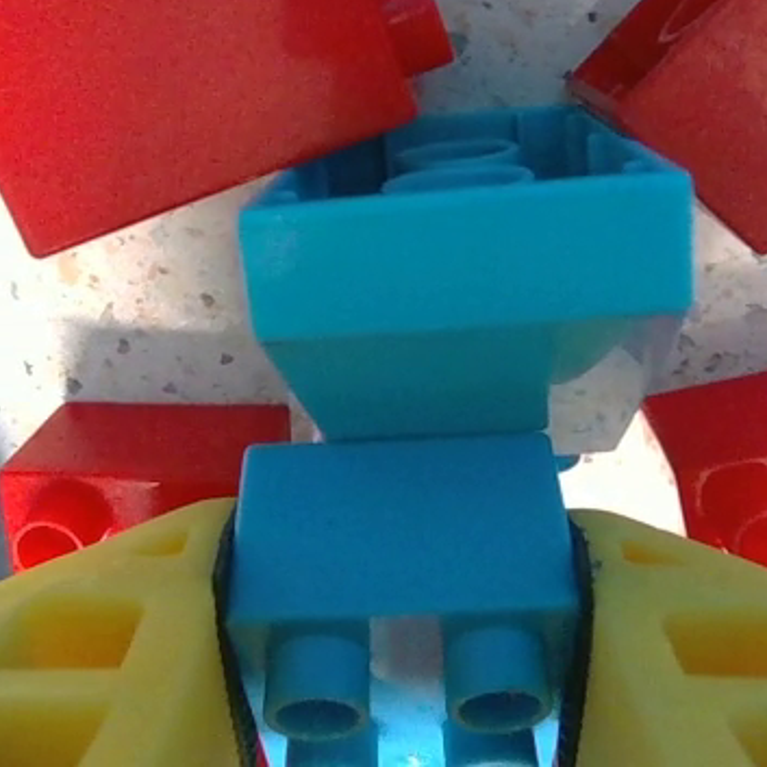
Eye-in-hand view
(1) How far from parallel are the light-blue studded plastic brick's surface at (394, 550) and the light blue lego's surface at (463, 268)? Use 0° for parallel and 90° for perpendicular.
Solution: 64°.
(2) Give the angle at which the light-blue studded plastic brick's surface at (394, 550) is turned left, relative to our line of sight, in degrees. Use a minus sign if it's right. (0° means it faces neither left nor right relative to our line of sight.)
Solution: 5
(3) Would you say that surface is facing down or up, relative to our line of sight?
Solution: Up.
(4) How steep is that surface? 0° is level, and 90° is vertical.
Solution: 68°.
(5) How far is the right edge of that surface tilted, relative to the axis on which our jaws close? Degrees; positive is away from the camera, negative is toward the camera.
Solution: -4
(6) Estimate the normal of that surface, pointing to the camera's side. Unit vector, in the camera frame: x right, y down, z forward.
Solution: [-0.09, -0.69, -0.72]
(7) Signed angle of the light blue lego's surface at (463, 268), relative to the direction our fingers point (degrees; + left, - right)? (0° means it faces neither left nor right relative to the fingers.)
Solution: 3
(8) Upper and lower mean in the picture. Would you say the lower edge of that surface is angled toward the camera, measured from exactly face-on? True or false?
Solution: False.
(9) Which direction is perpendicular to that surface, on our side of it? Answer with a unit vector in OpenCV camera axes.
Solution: [-0.08, 0.35, -0.93]
